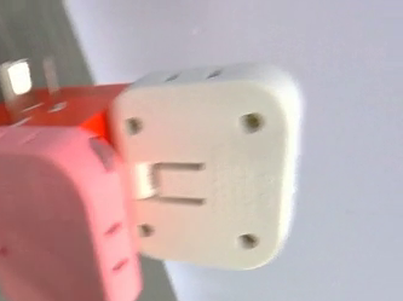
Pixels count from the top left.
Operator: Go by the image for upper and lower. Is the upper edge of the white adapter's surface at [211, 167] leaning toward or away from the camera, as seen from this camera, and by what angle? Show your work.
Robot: Normal (right, down, forward): (-0.33, 0.41, -0.85)
Result: Toward by 27°.
